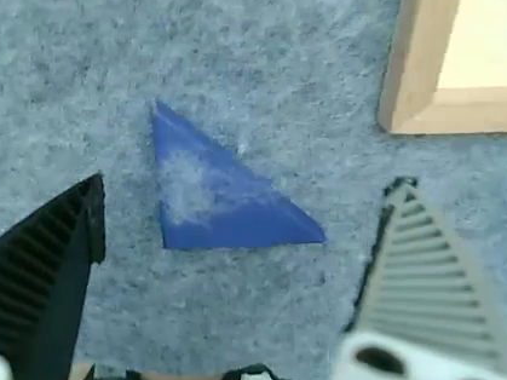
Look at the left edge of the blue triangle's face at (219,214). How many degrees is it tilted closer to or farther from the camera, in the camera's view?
0°
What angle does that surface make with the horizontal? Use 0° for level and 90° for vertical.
10°
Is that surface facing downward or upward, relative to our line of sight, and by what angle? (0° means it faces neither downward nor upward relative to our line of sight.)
33° downward
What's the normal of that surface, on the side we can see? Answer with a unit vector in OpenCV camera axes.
[0.06, 0.50, -0.86]
